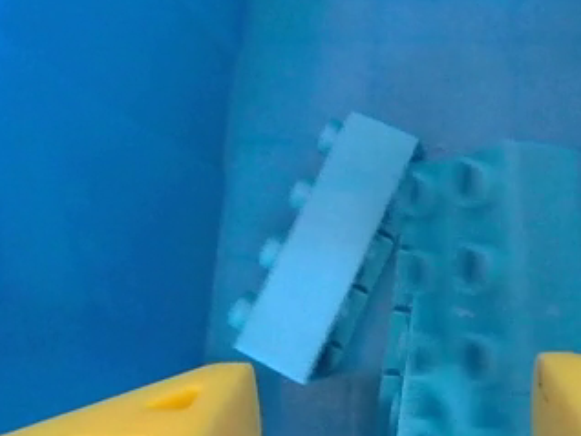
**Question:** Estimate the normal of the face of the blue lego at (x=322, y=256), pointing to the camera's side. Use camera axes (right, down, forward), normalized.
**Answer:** (-0.26, -0.16, -0.95)

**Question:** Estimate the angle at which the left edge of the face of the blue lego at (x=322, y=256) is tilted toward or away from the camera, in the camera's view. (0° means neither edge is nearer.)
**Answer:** 13° away

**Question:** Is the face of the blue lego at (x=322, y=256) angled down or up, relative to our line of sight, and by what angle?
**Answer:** 6° up

